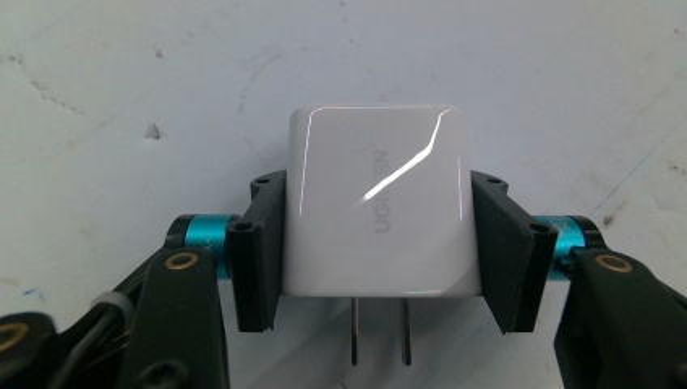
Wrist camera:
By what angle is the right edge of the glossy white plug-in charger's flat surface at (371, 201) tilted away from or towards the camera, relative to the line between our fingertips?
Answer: 1° towards the camera.
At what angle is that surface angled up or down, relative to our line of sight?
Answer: 15° up.
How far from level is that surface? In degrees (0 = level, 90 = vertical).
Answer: 2°.
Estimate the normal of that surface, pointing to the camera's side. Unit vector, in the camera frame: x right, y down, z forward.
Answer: x=-0.02, y=-0.27, z=-0.96
